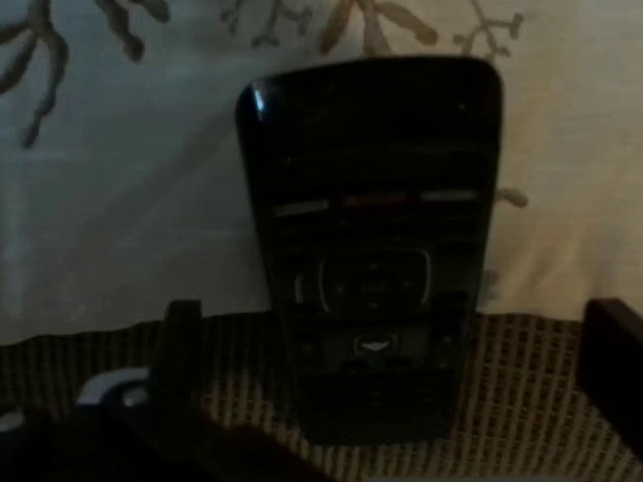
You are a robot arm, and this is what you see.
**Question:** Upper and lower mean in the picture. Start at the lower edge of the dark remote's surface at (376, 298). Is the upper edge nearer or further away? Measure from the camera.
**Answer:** Nearer.

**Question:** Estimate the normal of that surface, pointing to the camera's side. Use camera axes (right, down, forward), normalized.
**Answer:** [0.07, 0.78, -0.62]

